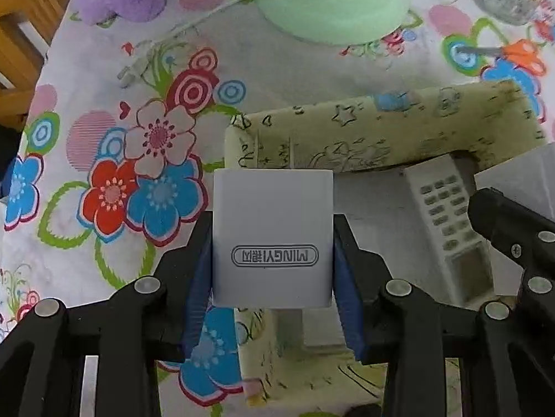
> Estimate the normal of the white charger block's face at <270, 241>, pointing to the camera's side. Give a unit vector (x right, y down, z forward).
x=0.01, y=-0.09, z=-1.00
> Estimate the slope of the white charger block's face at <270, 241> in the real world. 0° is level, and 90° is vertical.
9 degrees.
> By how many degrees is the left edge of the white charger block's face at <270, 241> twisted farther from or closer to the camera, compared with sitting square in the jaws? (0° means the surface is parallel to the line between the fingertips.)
1 degree farther from the camera.
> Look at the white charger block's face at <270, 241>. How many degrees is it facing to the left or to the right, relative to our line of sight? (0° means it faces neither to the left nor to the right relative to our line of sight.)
0 degrees.
